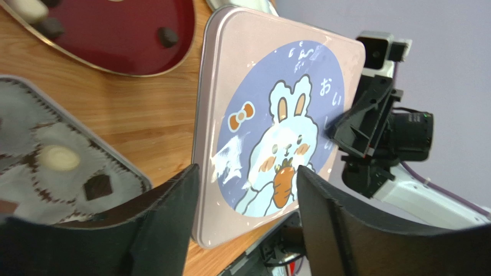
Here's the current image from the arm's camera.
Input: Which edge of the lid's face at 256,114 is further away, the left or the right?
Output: The right edge
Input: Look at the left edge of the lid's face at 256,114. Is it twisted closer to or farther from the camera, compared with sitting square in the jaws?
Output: Closer to the camera
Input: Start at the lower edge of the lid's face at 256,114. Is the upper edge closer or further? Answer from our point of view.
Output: Closer
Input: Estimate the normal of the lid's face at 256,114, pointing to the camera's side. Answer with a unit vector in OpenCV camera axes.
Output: (0.66, 0.32, -0.68)
